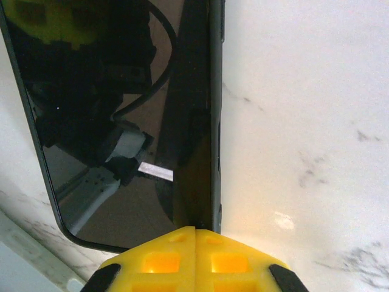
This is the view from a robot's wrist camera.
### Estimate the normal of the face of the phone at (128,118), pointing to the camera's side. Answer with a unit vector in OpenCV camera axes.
[-0.21, 0.32, -0.93]

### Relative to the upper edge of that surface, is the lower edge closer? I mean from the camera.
no

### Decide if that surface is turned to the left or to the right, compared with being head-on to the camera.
to the left

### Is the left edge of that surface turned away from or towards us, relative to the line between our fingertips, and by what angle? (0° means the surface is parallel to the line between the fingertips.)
11 degrees away from us

